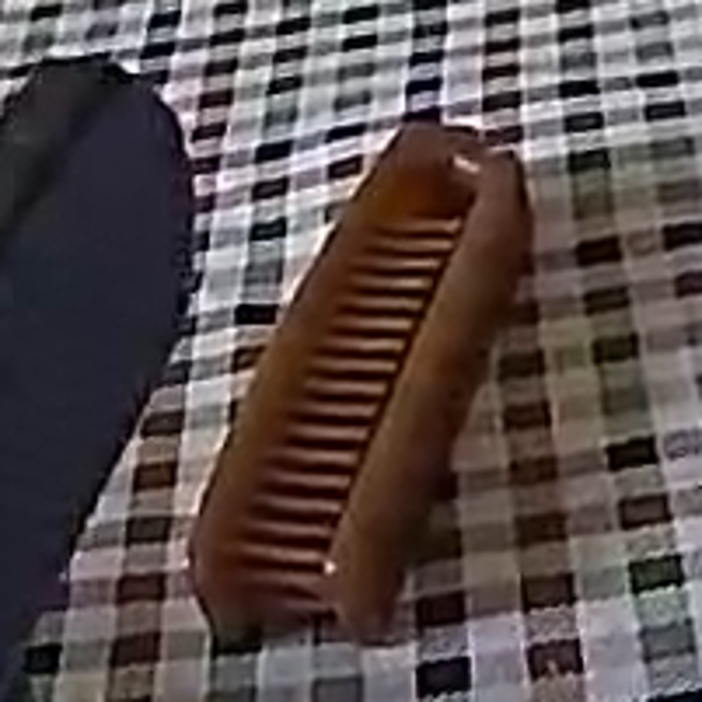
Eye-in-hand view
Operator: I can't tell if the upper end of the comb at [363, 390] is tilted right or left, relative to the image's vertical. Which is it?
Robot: right
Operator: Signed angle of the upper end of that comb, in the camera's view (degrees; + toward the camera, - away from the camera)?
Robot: -45
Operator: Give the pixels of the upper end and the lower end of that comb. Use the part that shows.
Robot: [484, 129] and [246, 649]
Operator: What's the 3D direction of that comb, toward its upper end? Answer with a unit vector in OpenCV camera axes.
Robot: (0.31, -0.64, 0.70)
